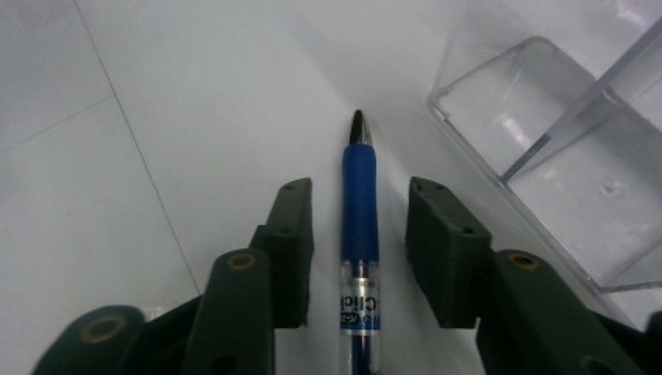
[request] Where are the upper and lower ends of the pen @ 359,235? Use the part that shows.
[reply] 360,110 and 359,374
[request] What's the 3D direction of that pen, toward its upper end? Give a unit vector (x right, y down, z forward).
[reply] [0.03, -0.93, 0.37]
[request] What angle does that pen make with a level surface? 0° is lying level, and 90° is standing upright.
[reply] 1°
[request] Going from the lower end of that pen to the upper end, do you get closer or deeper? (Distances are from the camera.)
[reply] deeper
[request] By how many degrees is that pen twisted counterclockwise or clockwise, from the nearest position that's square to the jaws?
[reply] clockwise by 2°
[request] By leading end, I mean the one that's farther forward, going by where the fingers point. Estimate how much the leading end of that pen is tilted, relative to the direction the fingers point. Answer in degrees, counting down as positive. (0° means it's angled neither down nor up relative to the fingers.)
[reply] -50
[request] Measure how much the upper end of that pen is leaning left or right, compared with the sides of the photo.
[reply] 0°
